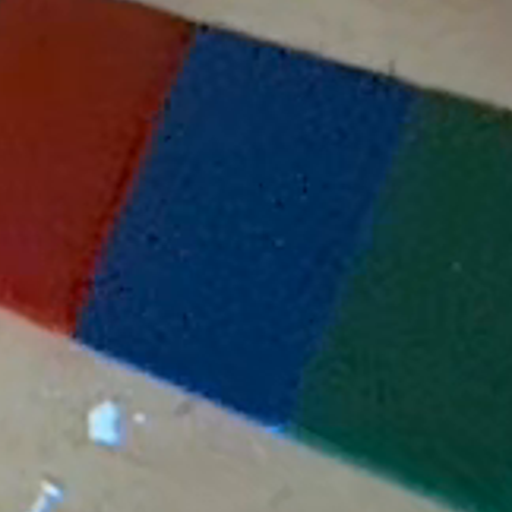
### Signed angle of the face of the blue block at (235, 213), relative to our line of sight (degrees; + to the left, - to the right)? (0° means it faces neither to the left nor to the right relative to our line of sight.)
32

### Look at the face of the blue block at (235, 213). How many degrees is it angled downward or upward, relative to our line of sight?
Up by 16°

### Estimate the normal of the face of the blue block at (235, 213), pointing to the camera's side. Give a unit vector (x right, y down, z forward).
[-0.50, -0.23, -0.83]

